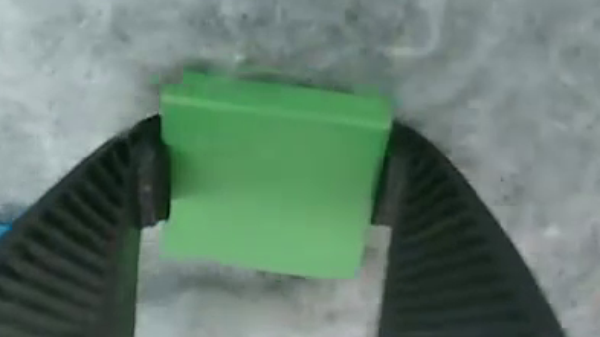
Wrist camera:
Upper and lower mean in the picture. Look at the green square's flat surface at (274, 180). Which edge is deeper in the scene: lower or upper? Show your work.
Normal (right, down, forward): (-0.06, 0.64, -0.77)
Result: the lower edge
